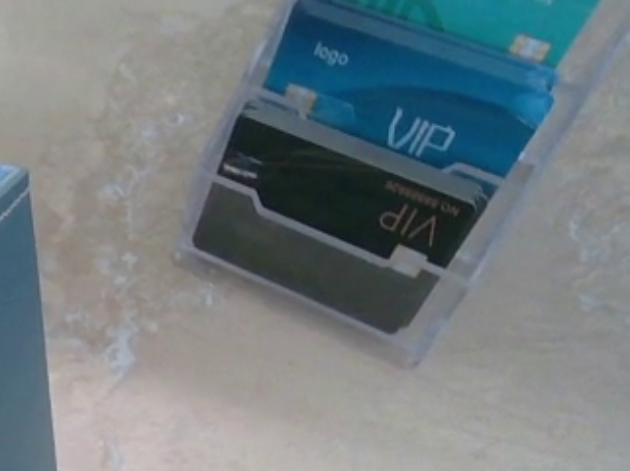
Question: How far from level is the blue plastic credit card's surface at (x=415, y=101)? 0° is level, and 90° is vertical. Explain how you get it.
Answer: Normal (right, down, forward): (-0.18, 0.24, -0.95)
Up: (0.12, -0.40, -0.91)
Result: 42°

